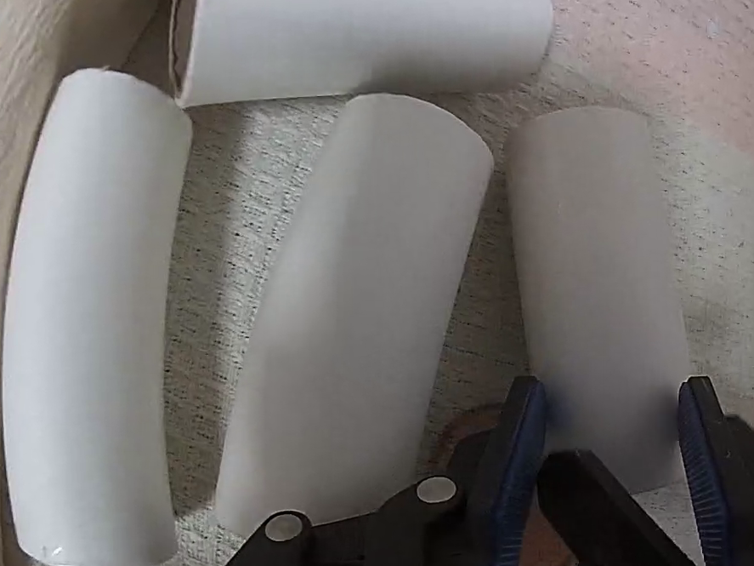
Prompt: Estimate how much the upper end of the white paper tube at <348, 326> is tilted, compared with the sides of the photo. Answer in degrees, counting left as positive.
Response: -18

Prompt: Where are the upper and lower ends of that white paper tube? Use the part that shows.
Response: <436, 106> and <293, 554>

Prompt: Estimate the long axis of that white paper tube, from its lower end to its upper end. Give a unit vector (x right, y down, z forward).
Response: (0.34, -0.92, 0.18)

